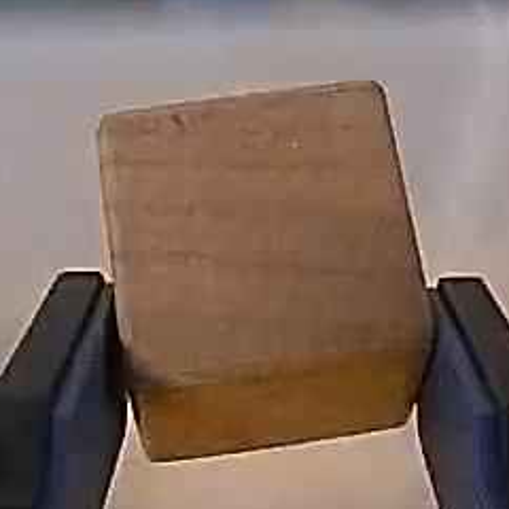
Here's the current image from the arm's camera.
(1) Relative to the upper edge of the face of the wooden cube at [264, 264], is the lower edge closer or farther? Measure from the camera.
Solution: closer
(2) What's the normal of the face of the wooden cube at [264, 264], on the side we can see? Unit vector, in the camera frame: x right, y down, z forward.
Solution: [-0.03, -0.47, -0.88]
